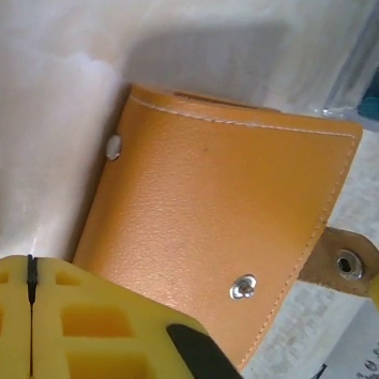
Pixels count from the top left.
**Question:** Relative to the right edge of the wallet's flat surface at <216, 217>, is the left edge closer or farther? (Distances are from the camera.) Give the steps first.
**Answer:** Normal (right, down, forward): [0.60, 0.47, -0.65]
Result: closer

